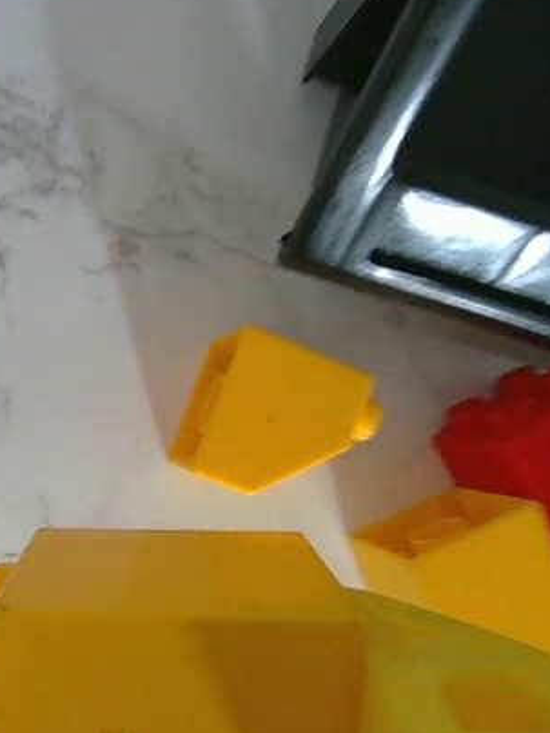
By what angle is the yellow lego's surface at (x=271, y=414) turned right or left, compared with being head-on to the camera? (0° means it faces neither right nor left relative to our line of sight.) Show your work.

Normal (right, down, forward): [0.29, -0.08, -0.95]
Result: 17 degrees right

